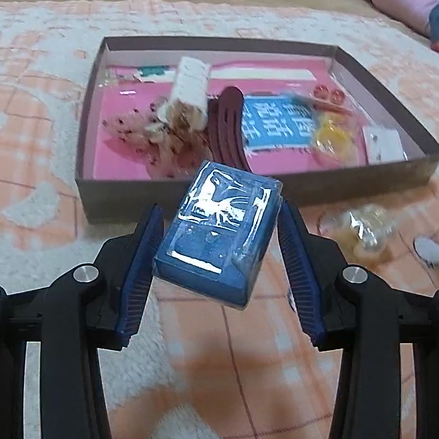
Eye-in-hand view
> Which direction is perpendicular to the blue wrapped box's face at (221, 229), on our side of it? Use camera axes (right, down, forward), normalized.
[0.08, -0.47, -0.88]
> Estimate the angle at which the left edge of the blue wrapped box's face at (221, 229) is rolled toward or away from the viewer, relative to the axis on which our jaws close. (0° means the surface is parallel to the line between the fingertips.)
toward by 4 deg
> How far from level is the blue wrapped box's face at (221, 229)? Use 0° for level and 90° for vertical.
11 deg
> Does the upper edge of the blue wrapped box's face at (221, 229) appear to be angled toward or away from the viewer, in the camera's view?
away
